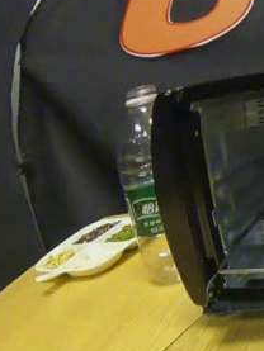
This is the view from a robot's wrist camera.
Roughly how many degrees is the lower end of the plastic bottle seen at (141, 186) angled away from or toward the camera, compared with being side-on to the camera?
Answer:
Away by 3 deg.
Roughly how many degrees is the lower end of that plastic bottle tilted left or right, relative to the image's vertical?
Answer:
Right by 8 deg.
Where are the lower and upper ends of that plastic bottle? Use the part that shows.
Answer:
(163, 285) and (135, 87)
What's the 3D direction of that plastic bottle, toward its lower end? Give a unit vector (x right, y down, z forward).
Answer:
[0.20, 0.98, 0.01]
